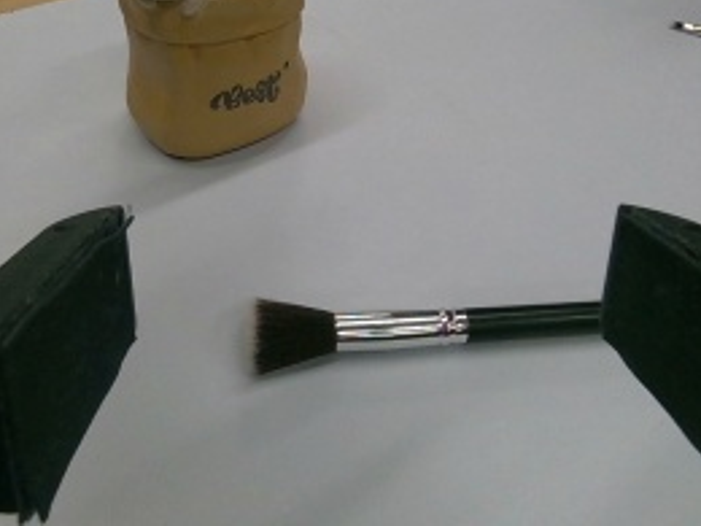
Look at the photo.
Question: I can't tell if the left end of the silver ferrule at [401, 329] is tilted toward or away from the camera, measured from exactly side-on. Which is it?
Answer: Toward.

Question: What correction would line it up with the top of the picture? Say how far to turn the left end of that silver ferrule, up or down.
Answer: Turn it 3° up.

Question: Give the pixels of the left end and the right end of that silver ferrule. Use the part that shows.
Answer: [336, 333] and [468, 325]

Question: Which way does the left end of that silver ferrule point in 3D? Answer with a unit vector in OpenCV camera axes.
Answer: (-0.99, 0.05, -0.10)

